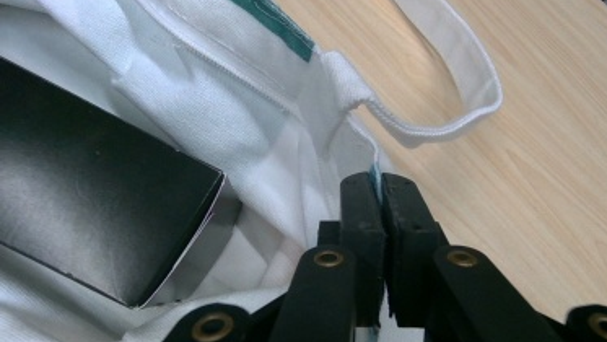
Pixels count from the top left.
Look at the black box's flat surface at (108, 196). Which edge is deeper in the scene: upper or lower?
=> upper
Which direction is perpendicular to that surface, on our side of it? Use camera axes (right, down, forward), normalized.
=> x=0.09, y=-0.30, z=-0.95
